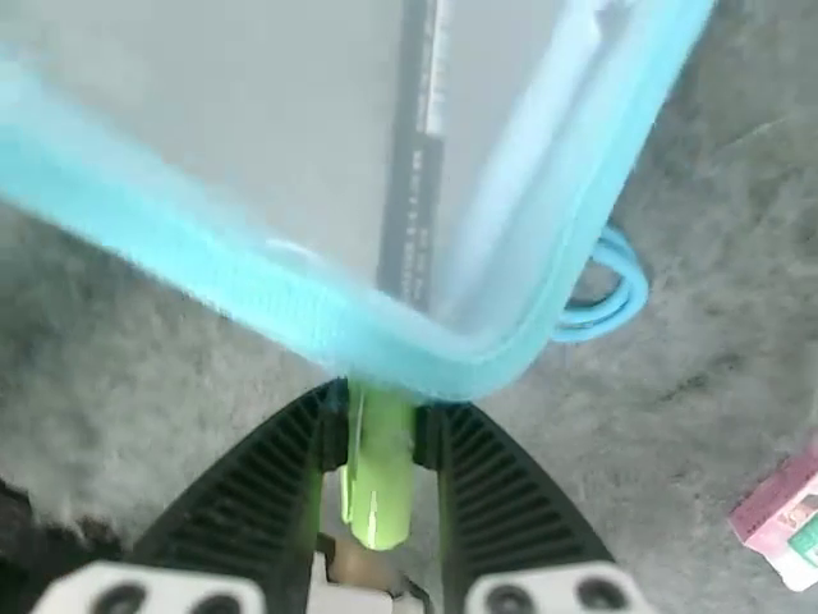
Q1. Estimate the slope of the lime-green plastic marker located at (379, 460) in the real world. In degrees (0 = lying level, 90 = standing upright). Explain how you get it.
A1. Ends: upper (381, 377); lower (377, 550)
Axis, lower to upper (right, down, forward): x=0.04, y=-0.91, z=-0.41
Up: x=-0.03, y=0.40, z=-0.92
Result: 0 deg

